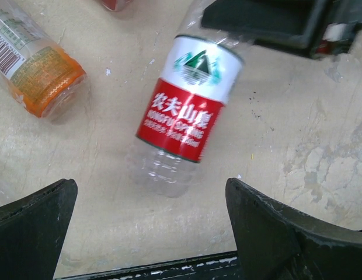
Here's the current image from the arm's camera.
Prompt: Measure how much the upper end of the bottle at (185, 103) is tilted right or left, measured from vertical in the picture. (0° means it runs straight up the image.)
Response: right by 22 degrees

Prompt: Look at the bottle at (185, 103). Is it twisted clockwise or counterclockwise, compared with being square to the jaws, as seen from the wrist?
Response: clockwise

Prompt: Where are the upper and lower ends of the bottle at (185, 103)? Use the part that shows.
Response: (224, 4) and (150, 190)

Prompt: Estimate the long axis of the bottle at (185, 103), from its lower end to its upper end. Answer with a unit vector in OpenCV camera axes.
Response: (0.37, -0.92, -0.11)

